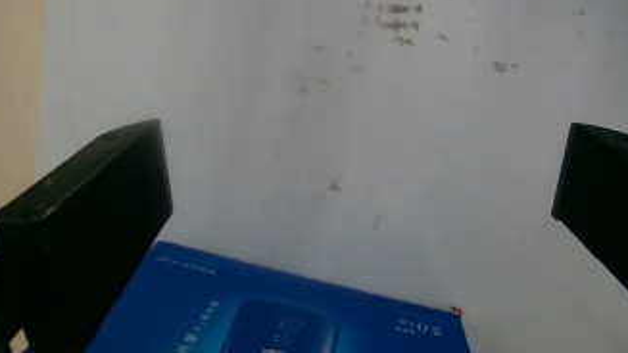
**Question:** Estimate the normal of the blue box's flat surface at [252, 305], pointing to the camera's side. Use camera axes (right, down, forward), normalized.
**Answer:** (0.18, -0.93, -0.32)

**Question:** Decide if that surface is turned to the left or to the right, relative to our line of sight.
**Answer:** right

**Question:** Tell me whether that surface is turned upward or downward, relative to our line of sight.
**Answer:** up

